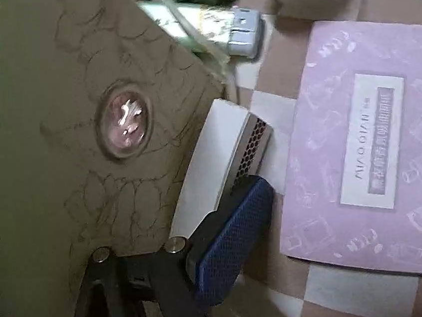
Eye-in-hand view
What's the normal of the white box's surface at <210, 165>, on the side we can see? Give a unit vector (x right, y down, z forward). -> [-0.53, -0.15, -0.84]
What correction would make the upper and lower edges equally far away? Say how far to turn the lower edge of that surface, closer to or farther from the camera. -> Turn it farther from the camera by 9°
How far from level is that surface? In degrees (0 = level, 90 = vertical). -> 2°
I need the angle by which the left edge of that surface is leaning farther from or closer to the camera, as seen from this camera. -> Farther by 32°
